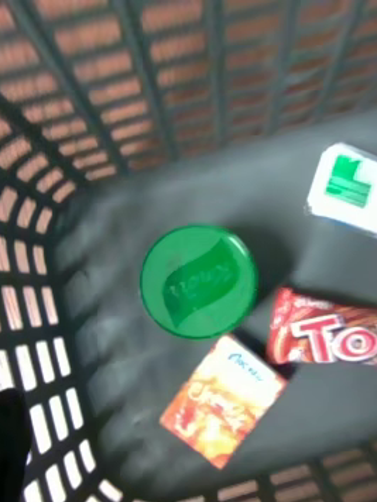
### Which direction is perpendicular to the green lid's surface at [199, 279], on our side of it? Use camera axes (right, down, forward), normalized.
(-0.09, -0.17, -0.98)

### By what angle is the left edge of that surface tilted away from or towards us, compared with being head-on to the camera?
4° away.

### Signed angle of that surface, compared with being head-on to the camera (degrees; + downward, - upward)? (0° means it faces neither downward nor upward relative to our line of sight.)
-6

